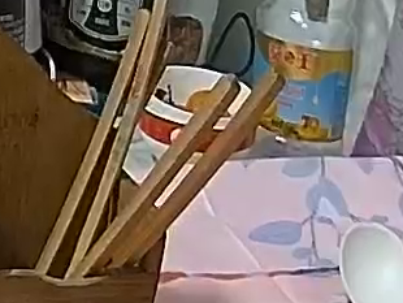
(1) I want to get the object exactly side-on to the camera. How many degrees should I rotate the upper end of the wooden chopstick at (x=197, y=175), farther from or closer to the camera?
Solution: Turn it 34 degrees farther from the camera.
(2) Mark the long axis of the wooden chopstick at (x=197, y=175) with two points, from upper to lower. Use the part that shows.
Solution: (x=283, y=77) and (x=106, y=269)
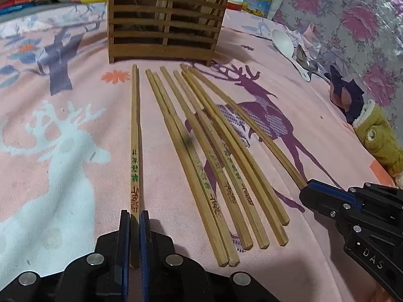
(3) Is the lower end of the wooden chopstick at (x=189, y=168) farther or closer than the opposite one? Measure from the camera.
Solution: Closer.
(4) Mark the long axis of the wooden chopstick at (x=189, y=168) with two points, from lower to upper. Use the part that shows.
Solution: (x=224, y=269) and (x=145, y=70)
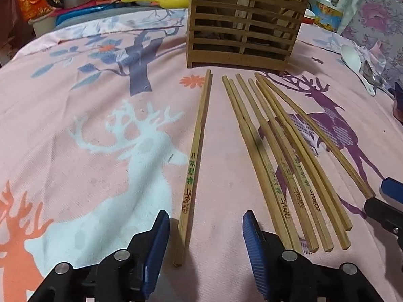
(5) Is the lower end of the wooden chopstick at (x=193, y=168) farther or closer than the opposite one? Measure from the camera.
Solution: Closer.
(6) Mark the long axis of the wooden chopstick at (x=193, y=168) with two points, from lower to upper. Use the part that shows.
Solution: (x=178, y=266) and (x=210, y=69)
